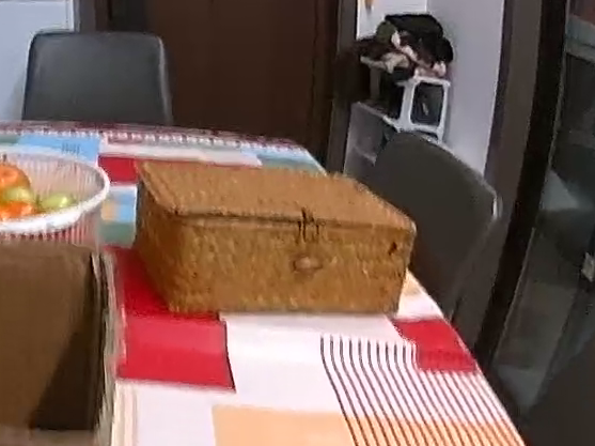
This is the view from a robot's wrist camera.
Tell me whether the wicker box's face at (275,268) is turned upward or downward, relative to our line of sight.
Down
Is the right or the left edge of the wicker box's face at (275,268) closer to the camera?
Left
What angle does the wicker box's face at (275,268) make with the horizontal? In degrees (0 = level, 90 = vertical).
87 degrees
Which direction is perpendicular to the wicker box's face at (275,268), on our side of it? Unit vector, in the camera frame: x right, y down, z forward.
(0.40, 0.33, -0.86)
